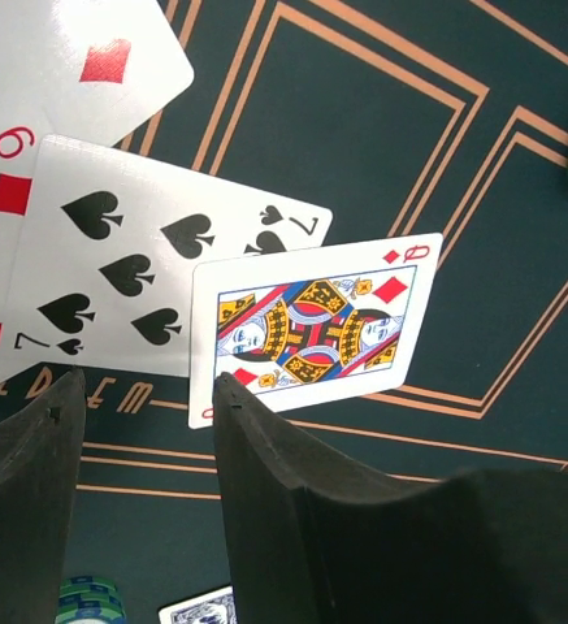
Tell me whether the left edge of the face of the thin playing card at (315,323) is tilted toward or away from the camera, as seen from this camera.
toward
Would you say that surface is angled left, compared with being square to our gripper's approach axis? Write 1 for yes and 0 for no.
0
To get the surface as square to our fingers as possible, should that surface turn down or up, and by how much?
turn it down by 21 degrees
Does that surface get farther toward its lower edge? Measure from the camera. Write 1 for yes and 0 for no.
1
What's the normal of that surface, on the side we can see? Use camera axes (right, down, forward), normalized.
(0.46, 0.46, -0.76)
